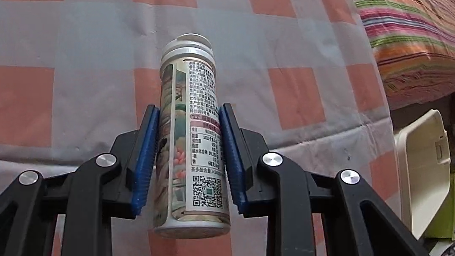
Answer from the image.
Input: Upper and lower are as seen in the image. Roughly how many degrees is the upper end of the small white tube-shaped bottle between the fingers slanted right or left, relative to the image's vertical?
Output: 1 deg left.
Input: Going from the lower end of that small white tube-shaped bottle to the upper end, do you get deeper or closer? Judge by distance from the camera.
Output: Deeper.
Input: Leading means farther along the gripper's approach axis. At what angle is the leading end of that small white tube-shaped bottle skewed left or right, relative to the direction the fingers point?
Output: 0 deg.
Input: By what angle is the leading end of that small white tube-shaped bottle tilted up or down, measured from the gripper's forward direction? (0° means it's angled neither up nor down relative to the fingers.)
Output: 26 deg up.
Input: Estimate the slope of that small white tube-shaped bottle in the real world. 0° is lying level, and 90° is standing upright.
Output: 20 deg.
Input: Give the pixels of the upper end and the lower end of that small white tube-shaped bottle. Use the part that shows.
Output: (188, 34) and (191, 238)
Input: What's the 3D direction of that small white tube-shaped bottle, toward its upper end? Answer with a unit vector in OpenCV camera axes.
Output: (-0.10, -0.86, 0.49)
